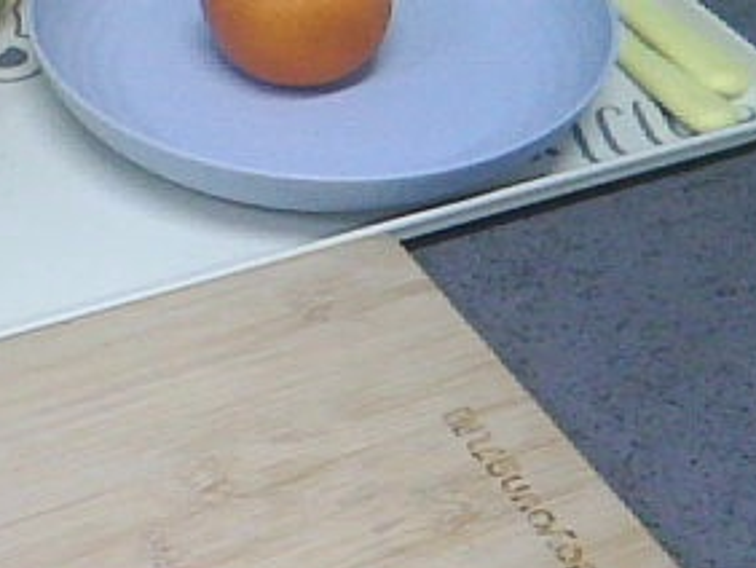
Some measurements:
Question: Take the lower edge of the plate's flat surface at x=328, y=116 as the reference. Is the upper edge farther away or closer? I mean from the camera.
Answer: farther away

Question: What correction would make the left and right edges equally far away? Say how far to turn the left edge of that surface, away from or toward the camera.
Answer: turn it away from the camera by 6°

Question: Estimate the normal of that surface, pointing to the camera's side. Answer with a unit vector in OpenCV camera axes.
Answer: [0.08, -0.78, -0.62]

